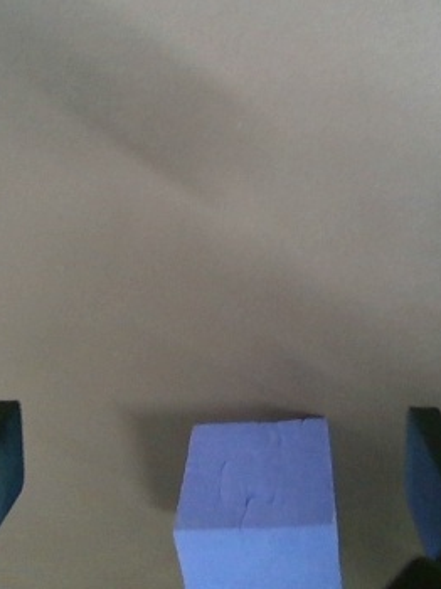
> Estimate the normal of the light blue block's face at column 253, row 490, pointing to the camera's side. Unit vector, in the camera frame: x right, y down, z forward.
[-0.11, -0.86, -0.50]
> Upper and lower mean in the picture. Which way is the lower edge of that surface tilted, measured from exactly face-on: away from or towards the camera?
towards
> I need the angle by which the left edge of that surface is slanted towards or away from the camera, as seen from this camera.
7° away
